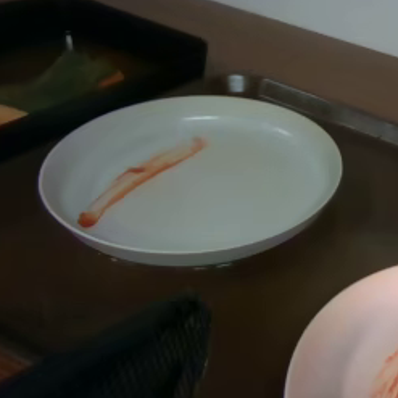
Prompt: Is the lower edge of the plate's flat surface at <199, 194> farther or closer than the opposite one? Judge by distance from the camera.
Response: Closer.

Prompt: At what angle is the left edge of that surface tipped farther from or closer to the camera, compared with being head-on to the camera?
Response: Farther from the camera by 4 deg.

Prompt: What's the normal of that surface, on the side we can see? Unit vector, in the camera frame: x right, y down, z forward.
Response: (-0.04, -0.78, -0.63)

